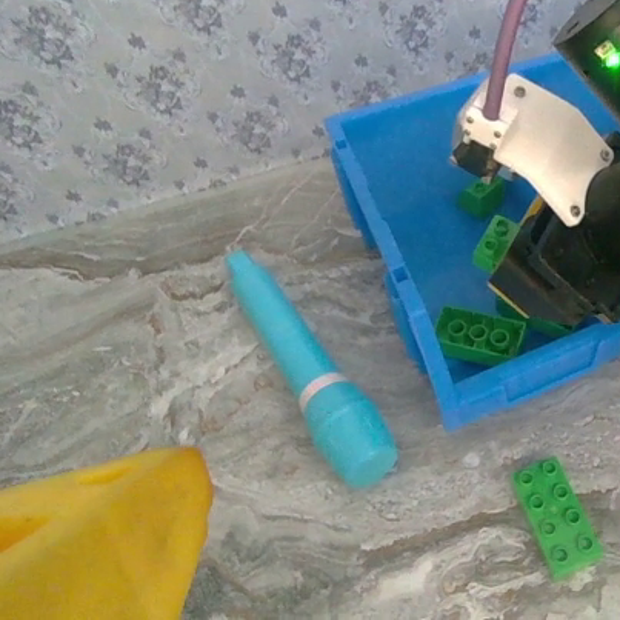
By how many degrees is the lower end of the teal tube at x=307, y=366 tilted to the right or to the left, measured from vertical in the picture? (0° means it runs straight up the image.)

33 degrees to the right

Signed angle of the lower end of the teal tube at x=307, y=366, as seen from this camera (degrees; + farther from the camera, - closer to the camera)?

-42

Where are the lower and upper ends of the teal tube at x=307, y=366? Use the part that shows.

x=380, y=479 and x=234, y=252

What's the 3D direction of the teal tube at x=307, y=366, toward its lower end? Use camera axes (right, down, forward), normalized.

x=0.41, y=0.59, z=-0.69

